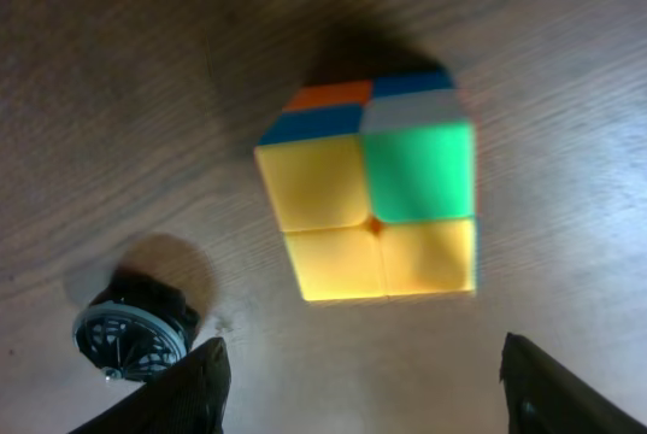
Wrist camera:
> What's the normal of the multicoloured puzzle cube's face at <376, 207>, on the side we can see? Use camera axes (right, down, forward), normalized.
(-0.19, 0.52, -0.83)
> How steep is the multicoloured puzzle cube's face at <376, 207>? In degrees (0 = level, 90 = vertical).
2 deg
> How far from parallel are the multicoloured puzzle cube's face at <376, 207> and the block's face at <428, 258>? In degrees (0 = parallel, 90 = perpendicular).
2 deg
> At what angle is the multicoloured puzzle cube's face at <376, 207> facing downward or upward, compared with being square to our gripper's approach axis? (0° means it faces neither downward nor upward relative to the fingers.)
7 deg down
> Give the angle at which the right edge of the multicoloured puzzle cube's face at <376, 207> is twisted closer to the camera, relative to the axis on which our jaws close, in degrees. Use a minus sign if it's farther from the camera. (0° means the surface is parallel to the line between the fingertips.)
7
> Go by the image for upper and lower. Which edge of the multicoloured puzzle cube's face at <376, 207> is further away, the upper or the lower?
Lower
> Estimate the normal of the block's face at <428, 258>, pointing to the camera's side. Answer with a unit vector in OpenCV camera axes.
(-0.17, 0.54, -0.82)
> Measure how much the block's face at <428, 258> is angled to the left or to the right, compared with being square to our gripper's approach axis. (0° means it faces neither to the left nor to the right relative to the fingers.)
6 deg left
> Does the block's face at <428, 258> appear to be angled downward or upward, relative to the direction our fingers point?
Down
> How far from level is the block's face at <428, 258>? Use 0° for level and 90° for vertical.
1 deg
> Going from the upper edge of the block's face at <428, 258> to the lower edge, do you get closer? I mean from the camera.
No
